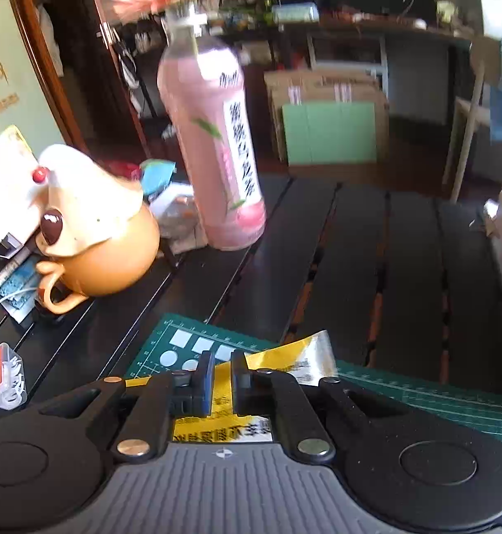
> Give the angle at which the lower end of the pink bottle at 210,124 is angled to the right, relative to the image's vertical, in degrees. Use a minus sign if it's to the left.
13
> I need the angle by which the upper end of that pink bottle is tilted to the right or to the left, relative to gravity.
right by 1 degree
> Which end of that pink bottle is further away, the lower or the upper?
lower
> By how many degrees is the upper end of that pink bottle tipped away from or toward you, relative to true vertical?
away by 4 degrees
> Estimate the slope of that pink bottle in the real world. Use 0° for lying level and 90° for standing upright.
86 degrees
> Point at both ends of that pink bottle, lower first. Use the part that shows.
238,249 and 181,4
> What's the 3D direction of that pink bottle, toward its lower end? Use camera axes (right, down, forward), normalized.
[0.14, 0.77, 0.62]
